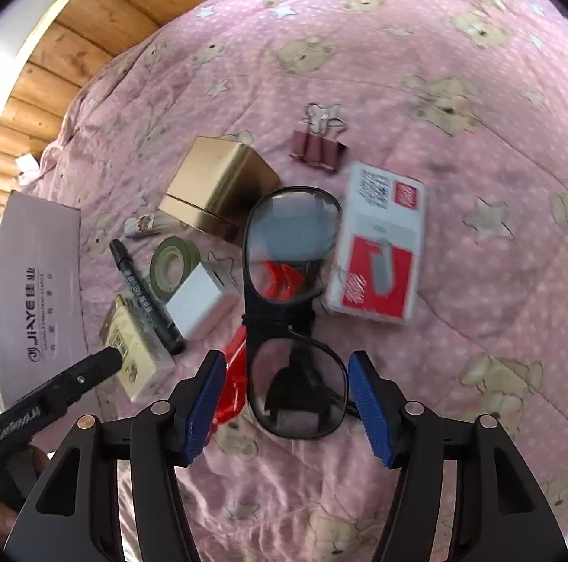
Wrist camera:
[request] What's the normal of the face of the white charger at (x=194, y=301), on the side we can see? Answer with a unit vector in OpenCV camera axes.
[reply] x=-0.39, y=-0.10, z=-0.92
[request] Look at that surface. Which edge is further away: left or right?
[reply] left
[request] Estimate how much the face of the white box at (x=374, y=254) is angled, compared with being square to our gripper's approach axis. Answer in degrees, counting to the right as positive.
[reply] 6
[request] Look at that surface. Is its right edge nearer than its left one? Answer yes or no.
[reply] no
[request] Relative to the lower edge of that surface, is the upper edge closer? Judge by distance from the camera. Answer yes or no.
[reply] no
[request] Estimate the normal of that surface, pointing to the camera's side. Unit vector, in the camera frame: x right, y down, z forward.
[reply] x=0.09, y=-0.11, z=-0.99
